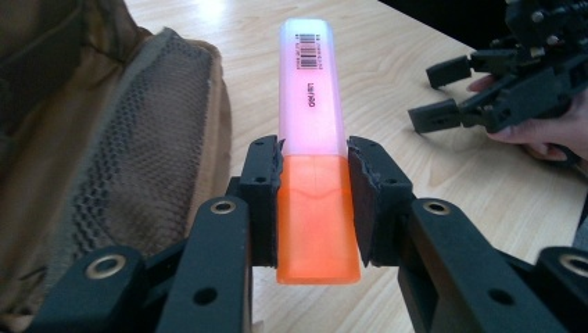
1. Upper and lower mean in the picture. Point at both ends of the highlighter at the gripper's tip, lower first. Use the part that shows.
318,284 and 305,17
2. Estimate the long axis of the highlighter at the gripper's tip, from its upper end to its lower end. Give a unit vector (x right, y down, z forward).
(0.02, 0.90, -0.44)
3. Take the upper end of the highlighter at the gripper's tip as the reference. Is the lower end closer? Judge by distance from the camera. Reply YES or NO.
YES
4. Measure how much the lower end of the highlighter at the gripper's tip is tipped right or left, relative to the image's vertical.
right by 3°
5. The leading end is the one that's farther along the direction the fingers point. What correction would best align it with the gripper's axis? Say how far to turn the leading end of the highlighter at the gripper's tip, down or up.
turn it down by 46°
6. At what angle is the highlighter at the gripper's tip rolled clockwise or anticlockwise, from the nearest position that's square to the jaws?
anticlockwise by 1°
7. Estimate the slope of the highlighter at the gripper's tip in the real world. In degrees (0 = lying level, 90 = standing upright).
14°
